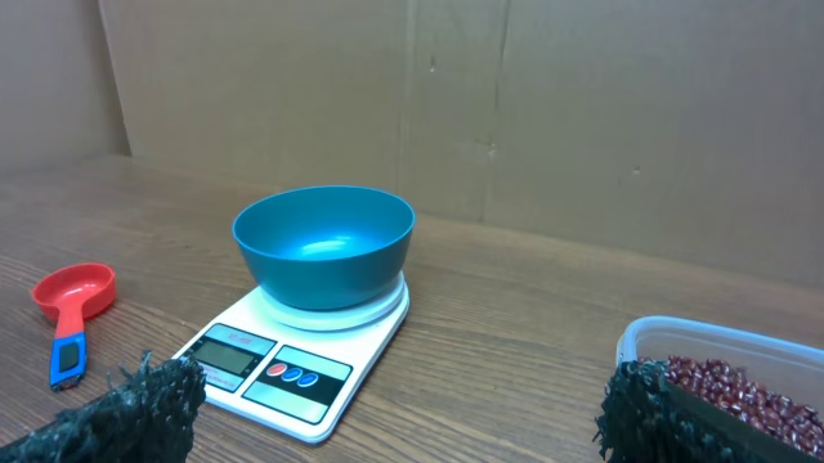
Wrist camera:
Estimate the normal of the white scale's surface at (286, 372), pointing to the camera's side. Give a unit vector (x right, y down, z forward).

(-0.01, -0.85, -0.52)

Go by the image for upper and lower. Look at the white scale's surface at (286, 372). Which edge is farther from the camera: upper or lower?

upper

